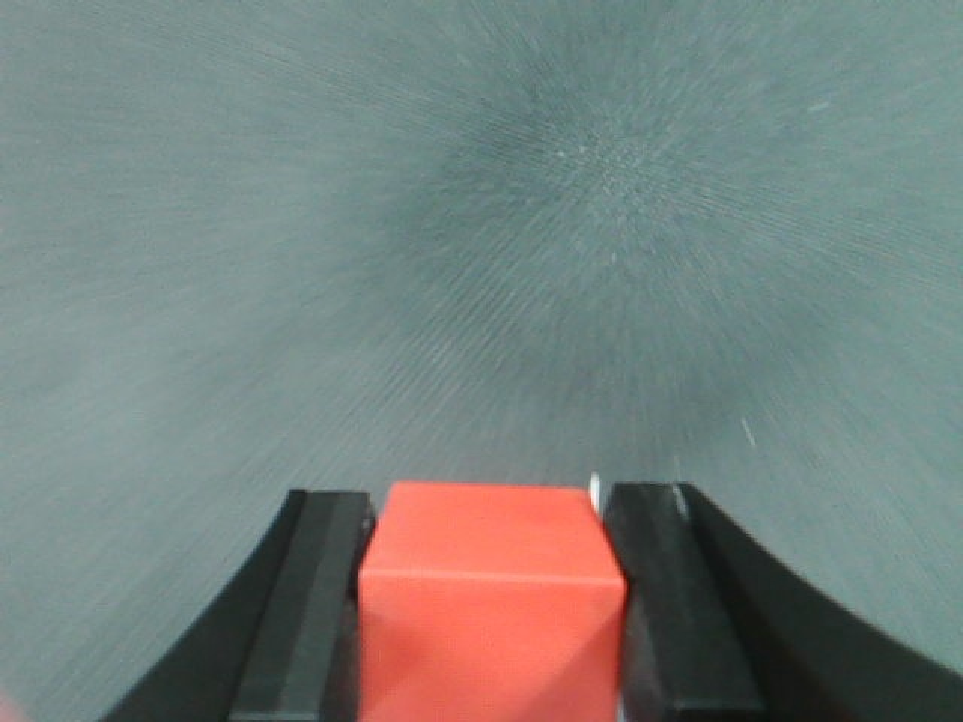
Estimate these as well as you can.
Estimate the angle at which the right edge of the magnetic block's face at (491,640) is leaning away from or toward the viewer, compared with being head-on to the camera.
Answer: 1 deg toward
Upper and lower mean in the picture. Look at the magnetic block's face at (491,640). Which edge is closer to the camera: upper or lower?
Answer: Upper
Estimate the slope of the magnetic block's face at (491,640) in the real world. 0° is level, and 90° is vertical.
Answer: 22 deg
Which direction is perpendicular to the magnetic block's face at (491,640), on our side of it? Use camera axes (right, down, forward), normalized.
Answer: [-0.03, 0.29, -0.96]
